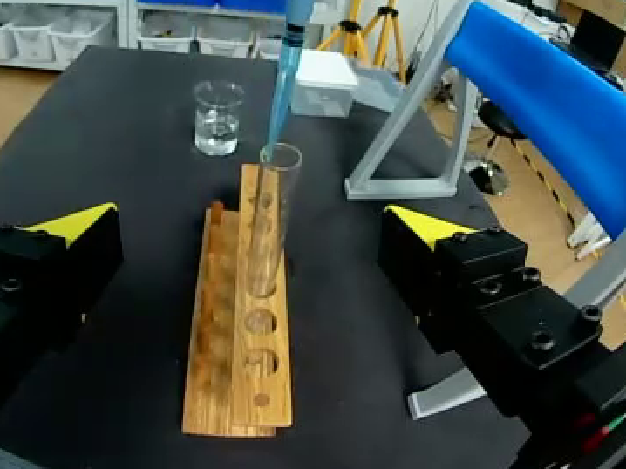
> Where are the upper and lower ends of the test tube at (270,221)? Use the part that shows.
(282,143) and (256,297)
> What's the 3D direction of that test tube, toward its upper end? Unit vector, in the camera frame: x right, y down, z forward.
x=0.18, y=-0.66, z=-0.73
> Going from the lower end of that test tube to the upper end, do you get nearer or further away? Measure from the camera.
Nearer.
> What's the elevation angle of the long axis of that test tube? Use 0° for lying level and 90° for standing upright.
87°.
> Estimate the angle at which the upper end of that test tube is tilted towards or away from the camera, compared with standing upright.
Away by 3°.
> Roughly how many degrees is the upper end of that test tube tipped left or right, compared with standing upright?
Left by 2°.
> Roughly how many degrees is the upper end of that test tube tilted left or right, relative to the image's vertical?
Right by 9°.
